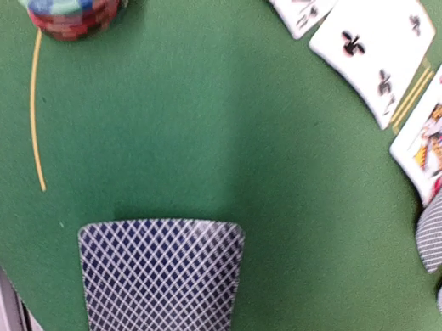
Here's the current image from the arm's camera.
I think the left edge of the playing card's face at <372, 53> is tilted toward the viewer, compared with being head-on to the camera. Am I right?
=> yep
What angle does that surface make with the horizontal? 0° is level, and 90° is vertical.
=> 1 degree
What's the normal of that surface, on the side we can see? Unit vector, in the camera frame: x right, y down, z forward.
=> [0.24, 0.11, -0.96]
